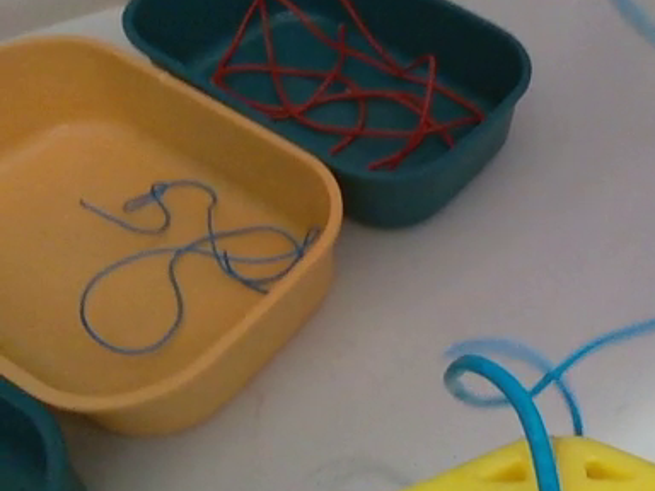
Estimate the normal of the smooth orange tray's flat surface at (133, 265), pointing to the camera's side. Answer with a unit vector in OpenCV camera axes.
x=-0.11, y=-0.59, z=-0.80
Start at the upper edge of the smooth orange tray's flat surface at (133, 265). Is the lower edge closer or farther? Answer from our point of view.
closer
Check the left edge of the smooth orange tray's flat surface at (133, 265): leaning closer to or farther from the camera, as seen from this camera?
farther
